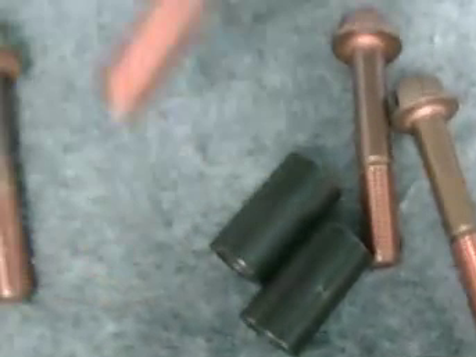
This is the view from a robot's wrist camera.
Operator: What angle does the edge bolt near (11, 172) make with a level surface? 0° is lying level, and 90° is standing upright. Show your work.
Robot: Ends: lower (17, 302); upper (8, 35)
Axis, upper to lower (right, down, forward): [0.08, 0.89, -0.45]
Up: [-0.16, -0.45, -0.88]
Result: 1°
